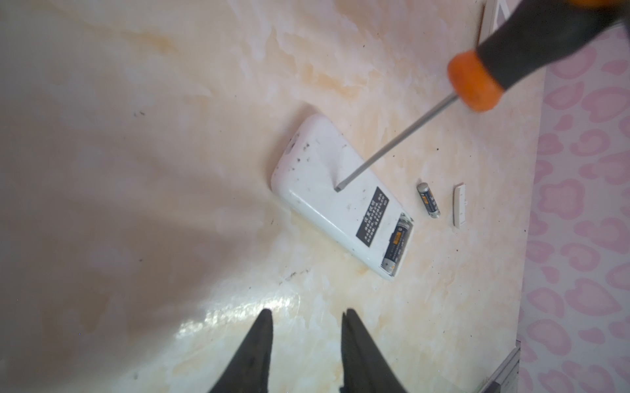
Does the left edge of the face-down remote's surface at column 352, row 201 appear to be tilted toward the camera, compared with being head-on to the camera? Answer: Yep.
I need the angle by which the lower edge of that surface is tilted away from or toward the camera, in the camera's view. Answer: Away by 5°.
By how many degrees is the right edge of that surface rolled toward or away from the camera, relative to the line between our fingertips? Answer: Away by 33°.
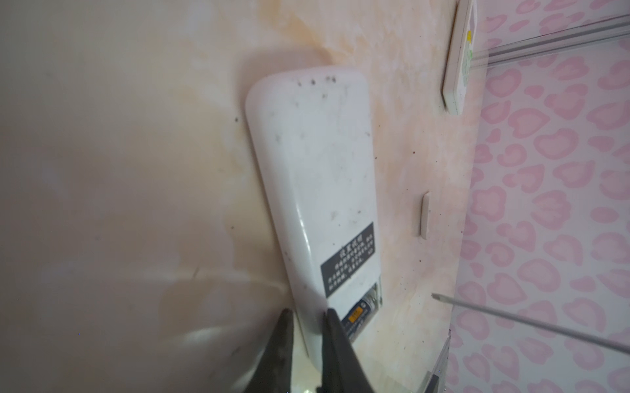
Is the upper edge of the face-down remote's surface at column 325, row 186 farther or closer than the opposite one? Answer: Closer.
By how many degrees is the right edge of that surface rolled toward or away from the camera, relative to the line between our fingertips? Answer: Away by 41°.
